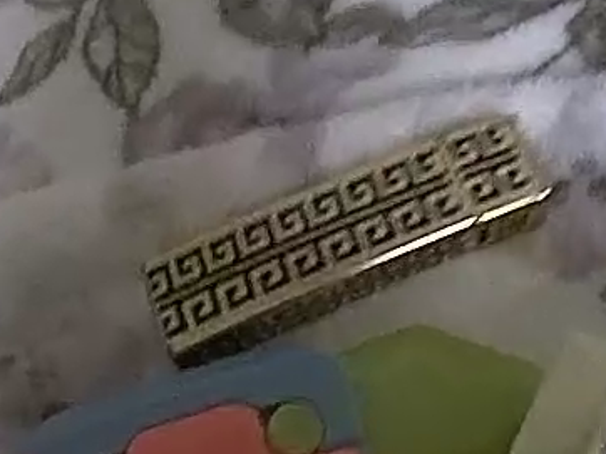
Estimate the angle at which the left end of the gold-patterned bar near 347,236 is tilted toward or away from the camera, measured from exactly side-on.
0 deg
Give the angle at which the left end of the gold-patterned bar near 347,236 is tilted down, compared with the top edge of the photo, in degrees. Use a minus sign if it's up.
24
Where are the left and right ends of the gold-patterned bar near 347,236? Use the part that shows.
155,324 and 543,155
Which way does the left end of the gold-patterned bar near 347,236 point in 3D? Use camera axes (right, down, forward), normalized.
[-0.92, 0.39, 0.04]
